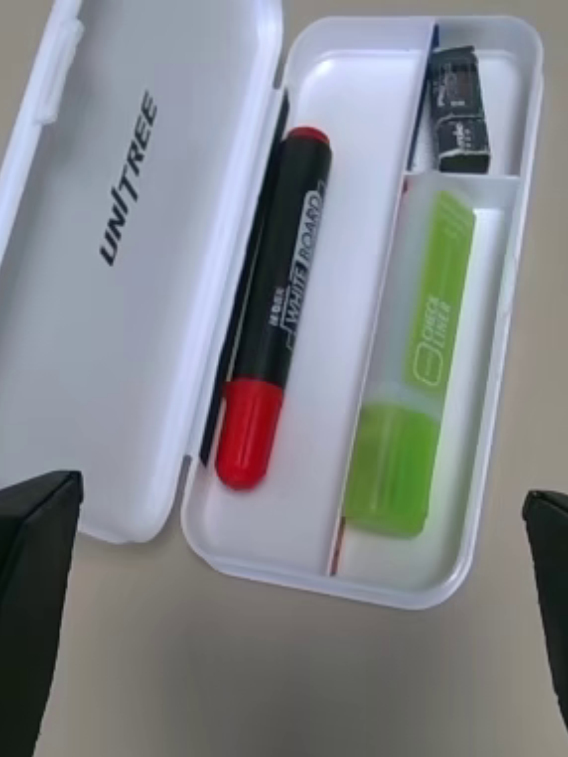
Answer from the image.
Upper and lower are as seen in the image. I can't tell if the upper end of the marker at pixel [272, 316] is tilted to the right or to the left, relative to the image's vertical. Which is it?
Right
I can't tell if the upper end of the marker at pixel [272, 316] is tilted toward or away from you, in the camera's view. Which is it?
Away
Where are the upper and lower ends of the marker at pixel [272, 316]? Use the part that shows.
[315, 129] and [233, 489]
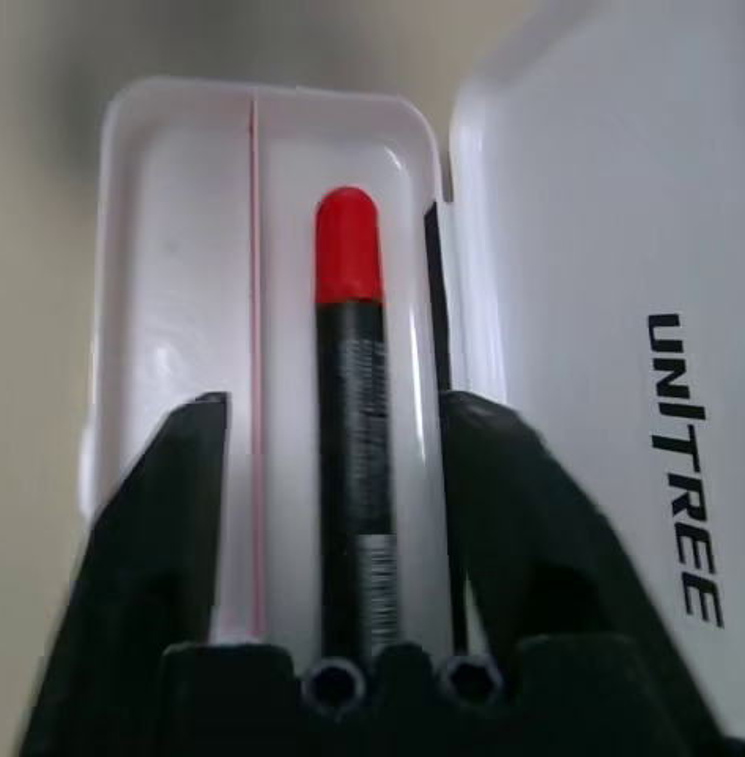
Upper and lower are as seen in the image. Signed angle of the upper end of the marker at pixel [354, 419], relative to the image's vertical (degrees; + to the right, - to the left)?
-1
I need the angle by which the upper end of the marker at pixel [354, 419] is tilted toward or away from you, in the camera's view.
Away by 10°
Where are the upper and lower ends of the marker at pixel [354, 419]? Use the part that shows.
[347, 187] and [360, 663]
